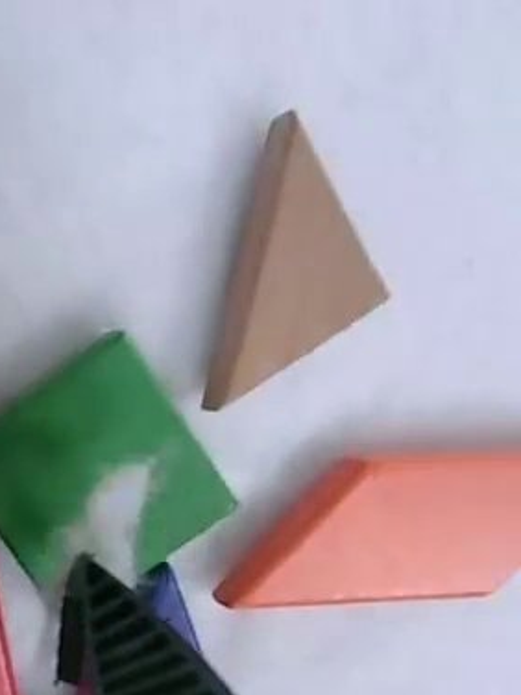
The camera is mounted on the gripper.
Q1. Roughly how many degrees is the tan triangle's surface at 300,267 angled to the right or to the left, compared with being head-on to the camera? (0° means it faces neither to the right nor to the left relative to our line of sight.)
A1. 32° to the right.

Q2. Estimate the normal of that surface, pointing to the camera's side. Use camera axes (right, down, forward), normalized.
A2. [0.50, 0.06, -0.86]

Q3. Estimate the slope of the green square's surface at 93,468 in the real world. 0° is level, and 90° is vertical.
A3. 3°.

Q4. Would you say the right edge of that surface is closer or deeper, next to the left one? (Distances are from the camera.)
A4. Deeper.

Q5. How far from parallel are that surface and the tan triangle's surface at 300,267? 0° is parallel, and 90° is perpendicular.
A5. 5°.

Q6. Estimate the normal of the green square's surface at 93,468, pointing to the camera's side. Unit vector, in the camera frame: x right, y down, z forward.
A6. [0.42, 0.05, -0.91]

